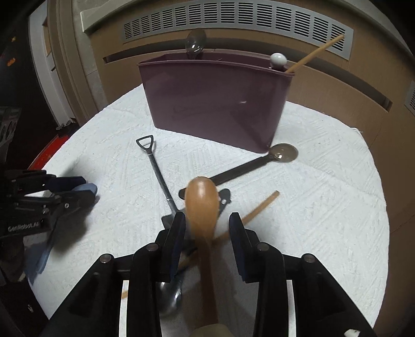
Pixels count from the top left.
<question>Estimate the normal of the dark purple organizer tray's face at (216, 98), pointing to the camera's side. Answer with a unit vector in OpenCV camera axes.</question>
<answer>[-0.40, 0.70, -0.59]</answer>
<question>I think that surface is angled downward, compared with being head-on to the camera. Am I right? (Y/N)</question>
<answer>Y</answer>
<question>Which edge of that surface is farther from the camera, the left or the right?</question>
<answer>left</answer>
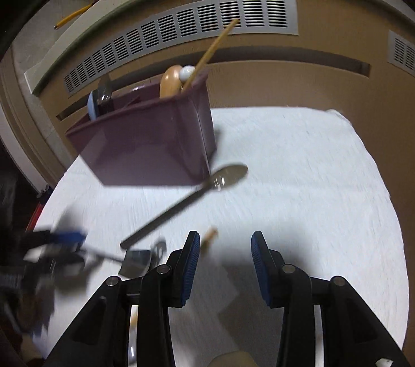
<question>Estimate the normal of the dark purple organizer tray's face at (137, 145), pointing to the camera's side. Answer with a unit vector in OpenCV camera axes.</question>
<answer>[-0.21, 0.74, -0.64]</answer>
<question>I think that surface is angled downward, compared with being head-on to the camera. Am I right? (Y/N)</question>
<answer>Y</answer>
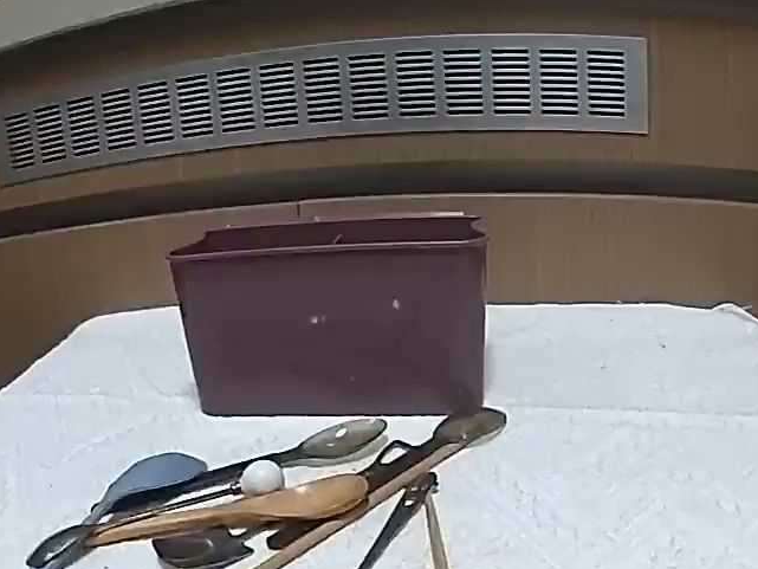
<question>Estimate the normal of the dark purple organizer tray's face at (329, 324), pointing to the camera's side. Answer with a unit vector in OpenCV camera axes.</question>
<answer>[-0.13, 0.28, -0.95]</answer>
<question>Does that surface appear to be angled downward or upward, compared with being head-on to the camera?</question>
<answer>down</answer>
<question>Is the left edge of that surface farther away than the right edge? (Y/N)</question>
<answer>Y</answer>
